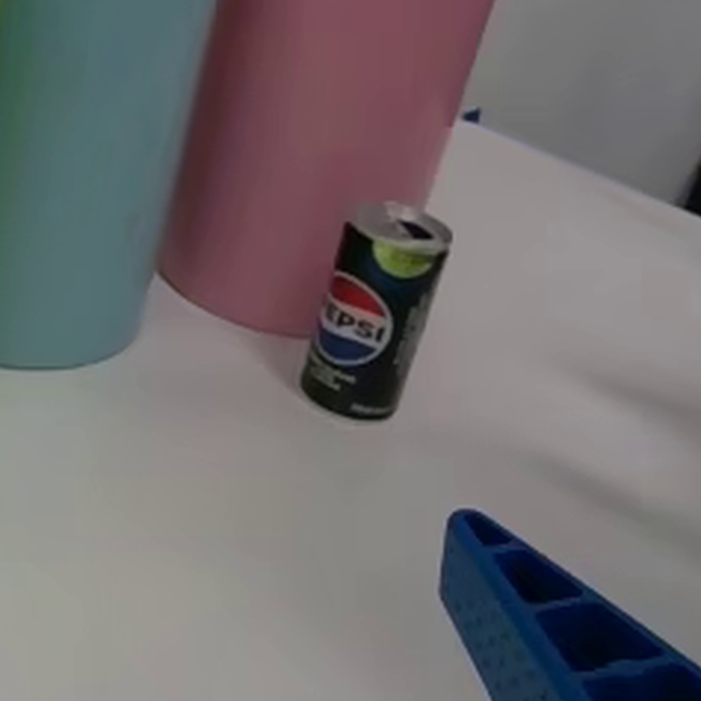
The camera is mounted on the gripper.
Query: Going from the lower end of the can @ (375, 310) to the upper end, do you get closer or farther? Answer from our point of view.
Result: Closer.
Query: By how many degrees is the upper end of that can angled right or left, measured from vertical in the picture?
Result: 18 degrees right.
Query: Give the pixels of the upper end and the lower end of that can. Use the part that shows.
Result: (408, 206) and (341, 414)
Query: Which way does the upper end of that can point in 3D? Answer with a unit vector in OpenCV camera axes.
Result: (0.28, -0.86, -0.42)
